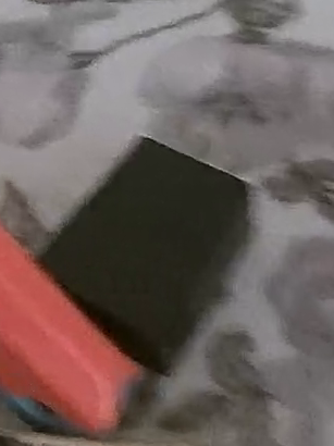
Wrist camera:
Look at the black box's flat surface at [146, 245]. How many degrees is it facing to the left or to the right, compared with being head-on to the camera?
left by 8°
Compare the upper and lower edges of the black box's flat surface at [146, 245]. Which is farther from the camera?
upper
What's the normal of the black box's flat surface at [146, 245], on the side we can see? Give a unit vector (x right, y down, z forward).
x=-0.09, y=-0.54, z=-0.84
